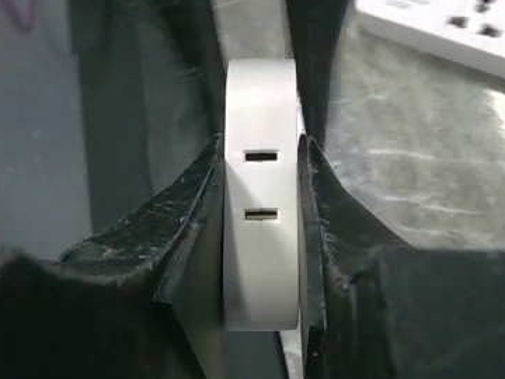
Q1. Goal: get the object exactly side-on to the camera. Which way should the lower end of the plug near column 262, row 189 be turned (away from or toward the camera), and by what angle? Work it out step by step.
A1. Ends: lower column 261, row 330; upper column 262, row 59
Axis, upper to lower (right, down, forward): (0.00, 1.00, -0.07)
Result: Turn it away from the camera by 4°.

